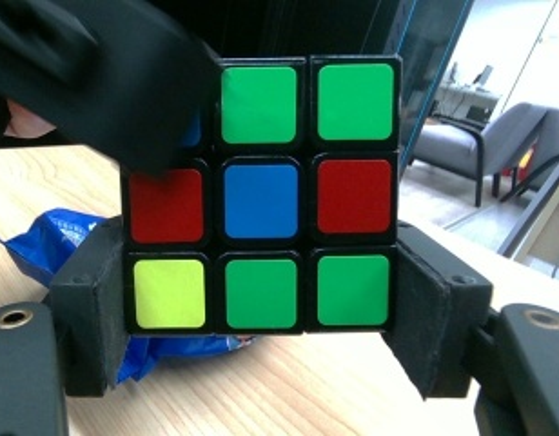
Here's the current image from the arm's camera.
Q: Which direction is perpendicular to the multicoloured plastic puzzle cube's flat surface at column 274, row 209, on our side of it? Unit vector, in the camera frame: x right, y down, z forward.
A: x=0.15, y=0.10, z=-0.98
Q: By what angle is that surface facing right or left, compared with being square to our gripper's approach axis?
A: 0°.
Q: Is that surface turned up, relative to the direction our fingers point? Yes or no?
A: Yes.
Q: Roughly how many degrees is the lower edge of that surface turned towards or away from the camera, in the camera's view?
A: 5° away from the camera.
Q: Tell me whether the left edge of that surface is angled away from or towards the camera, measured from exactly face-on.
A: Towards the camera.
